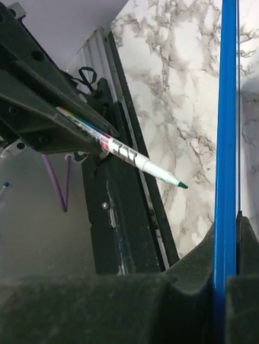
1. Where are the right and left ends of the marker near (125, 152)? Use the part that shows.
(185, 189) and (55, 109)
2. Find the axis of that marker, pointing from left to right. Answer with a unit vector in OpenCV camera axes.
[0.72, 0.48, -0.50]
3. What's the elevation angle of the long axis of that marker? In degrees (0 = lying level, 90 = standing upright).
27 degrees.
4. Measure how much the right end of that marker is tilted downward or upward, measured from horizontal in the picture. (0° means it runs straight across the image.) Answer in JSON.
{"direction": "down", "degrees": 32}
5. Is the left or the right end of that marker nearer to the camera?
The right end.
